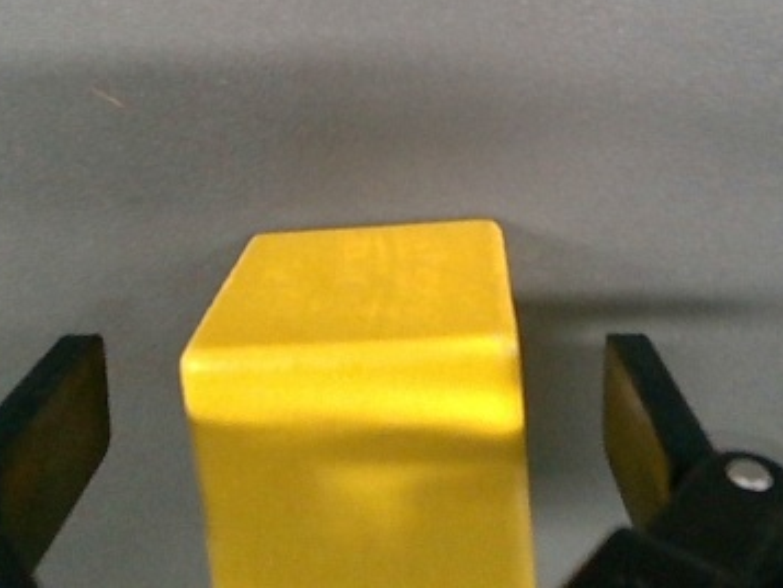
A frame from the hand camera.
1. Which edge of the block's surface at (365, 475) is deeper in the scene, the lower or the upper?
Lower.
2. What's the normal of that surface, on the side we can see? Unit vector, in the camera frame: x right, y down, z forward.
(-0.06, 0.41, -0.91)
